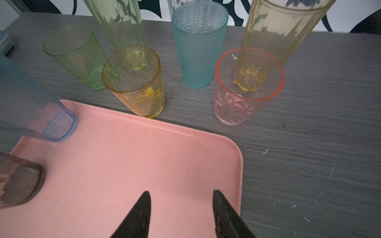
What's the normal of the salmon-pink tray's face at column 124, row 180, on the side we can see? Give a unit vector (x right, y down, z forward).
[-0.02, -0.45, -0.89]
